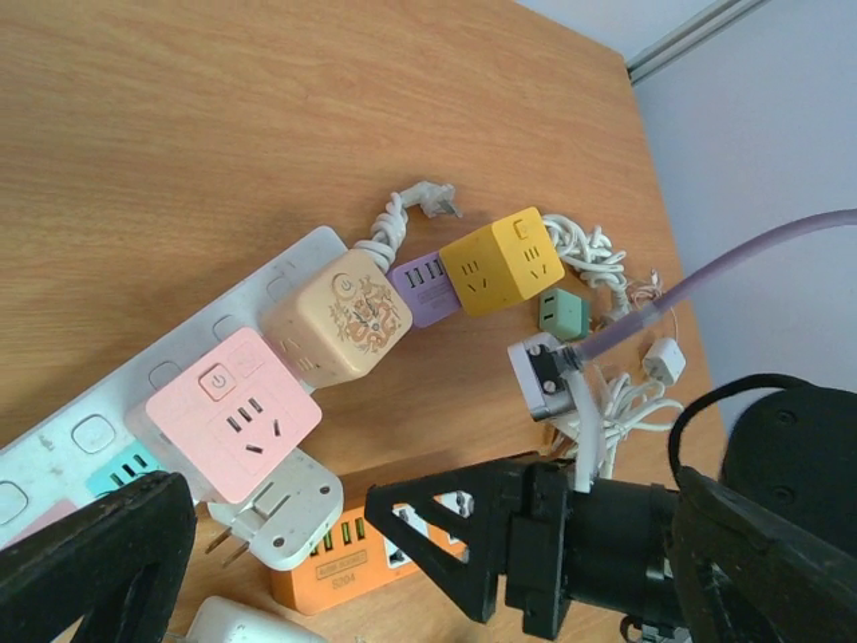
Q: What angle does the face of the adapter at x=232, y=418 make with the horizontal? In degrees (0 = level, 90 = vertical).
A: 0 degrees
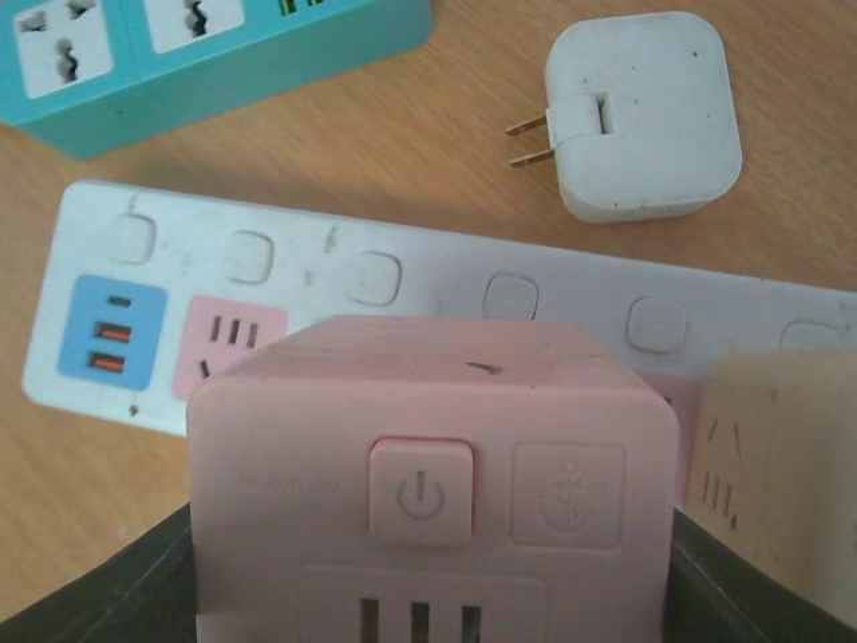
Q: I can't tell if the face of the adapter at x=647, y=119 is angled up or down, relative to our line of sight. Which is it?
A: up
